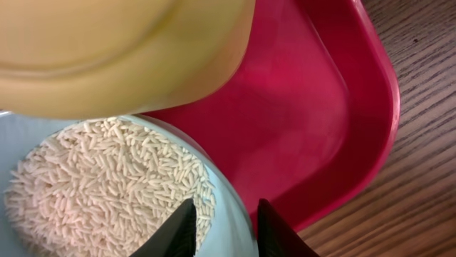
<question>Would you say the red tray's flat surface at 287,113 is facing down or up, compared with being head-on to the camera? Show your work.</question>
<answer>Normal (right, down, forward): x=0.04, y=0.25, z=-0.97
Result: Down.</answer>
